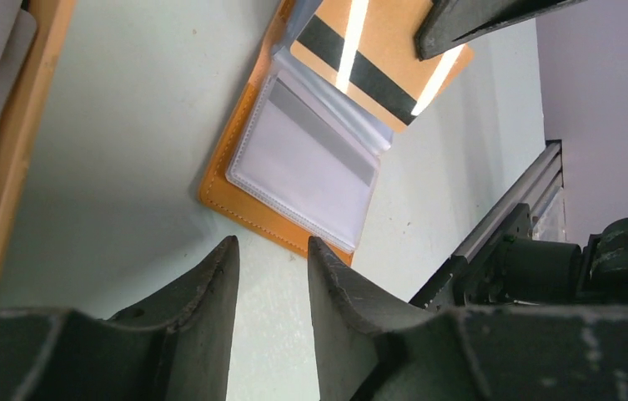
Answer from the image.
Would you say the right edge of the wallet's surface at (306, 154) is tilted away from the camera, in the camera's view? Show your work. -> Normal (right, down, forward): (0.72, 0.06, -0.69)
Result: Yes
